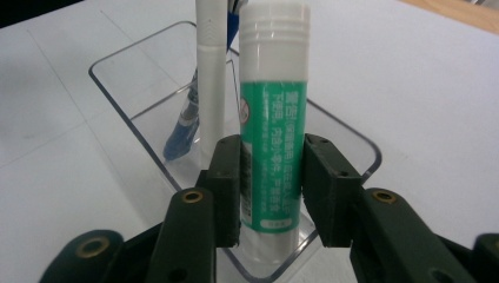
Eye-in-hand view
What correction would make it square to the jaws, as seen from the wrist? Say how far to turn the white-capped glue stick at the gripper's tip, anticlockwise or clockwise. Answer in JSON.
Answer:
{"turn": "anticlockwise", "degrees": 1}
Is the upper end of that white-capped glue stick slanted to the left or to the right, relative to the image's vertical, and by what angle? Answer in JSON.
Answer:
{"direction": "right", "degrees": 2}
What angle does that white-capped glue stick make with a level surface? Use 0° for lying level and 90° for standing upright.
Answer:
47°
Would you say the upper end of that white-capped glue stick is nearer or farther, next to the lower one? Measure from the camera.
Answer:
nearer
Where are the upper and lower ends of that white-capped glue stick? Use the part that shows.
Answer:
(278, 0) and (268, 262)
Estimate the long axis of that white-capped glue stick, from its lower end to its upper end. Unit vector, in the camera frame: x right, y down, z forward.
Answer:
(0.02, -0.98, -0.21)
